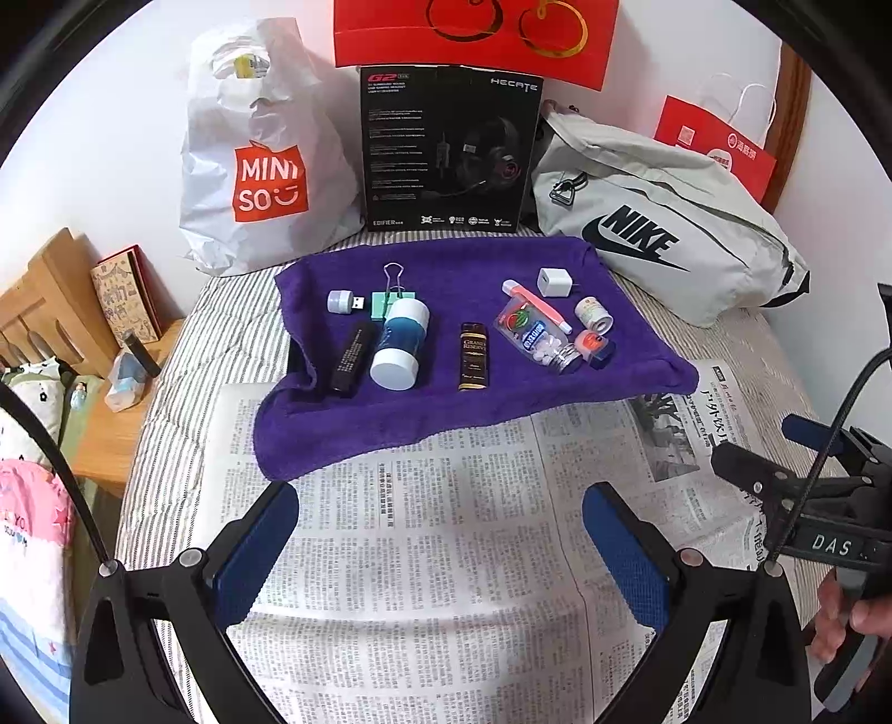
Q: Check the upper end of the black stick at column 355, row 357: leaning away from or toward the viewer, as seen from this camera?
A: Away
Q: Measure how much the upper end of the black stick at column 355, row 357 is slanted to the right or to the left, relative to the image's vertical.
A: Right by 25°
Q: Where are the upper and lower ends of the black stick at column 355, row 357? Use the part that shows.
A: column 372, row 321 and column 338, row 394
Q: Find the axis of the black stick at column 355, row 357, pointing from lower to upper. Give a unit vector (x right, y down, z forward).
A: x=0.21, y=-0.75, z=0.62
